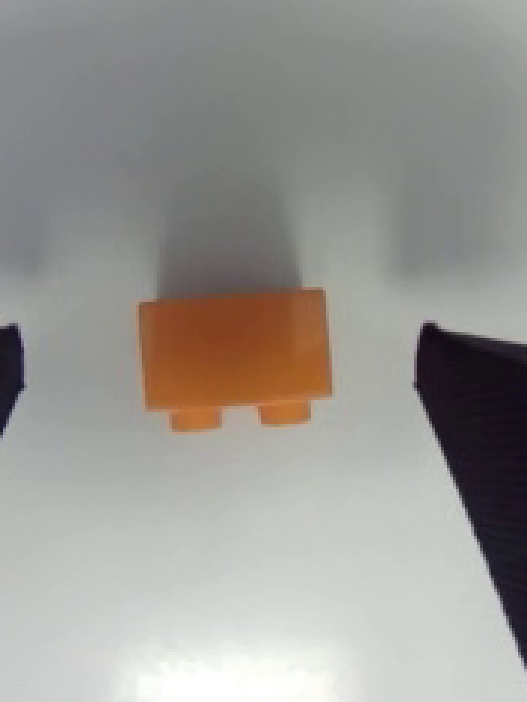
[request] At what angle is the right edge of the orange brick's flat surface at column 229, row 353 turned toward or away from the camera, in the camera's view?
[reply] 0 deg
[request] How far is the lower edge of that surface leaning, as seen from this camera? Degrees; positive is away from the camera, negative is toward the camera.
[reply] 4
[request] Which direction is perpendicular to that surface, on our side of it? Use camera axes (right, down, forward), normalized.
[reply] (0.05, 0.07, -1.00)
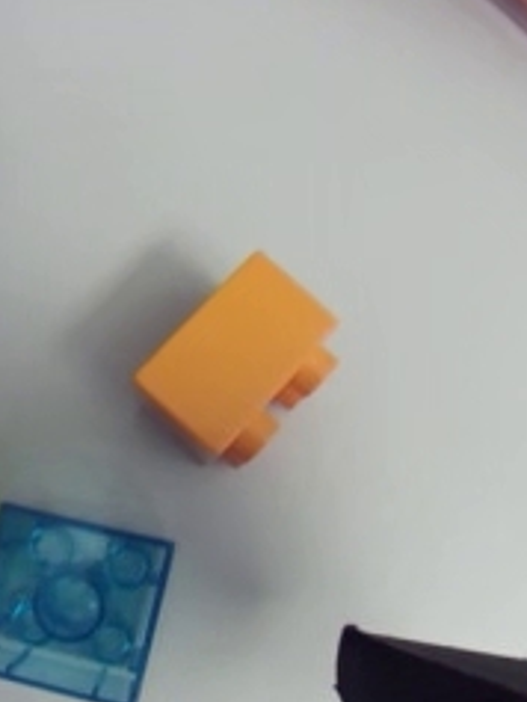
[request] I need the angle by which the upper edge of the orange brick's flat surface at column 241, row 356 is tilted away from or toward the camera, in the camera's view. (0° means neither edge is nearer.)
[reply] 12 deg away from the camera
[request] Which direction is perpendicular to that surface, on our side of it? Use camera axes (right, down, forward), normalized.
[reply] (0.14, -0.22, -0.97)
